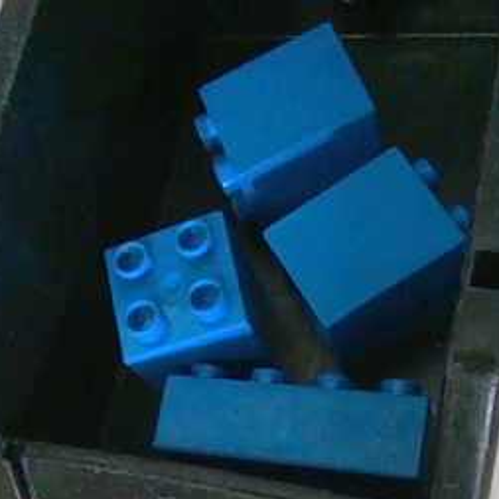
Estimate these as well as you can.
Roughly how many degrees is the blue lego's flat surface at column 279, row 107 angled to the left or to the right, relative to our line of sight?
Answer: 15 degrees left.
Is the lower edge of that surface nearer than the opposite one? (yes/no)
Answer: Yes.
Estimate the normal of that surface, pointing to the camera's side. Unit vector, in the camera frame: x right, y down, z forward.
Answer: x=-0.24, y=-0.46, z=-0.86
